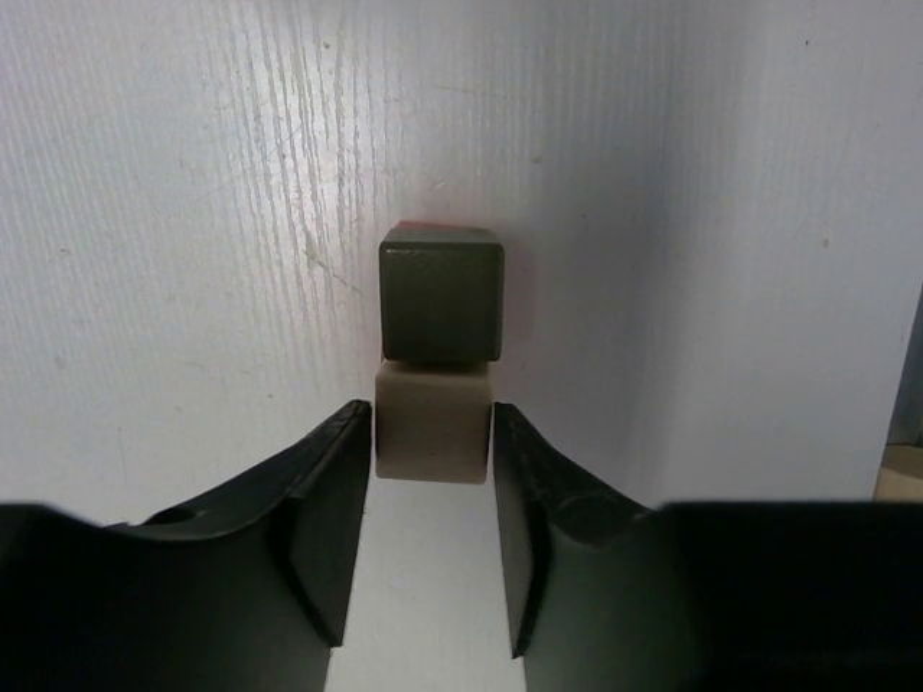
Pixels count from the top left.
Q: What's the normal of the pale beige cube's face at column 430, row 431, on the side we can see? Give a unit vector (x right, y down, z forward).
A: (-0.01, 0.35, -0.94)
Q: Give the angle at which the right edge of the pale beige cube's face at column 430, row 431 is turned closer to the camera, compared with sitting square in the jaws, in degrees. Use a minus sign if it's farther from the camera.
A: 1
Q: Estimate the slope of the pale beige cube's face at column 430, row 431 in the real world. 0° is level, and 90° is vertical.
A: 3 deg.
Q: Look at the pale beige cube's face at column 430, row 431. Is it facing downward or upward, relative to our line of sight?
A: Down.
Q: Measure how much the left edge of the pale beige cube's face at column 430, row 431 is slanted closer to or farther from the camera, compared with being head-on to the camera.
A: Farther by 4 deg.
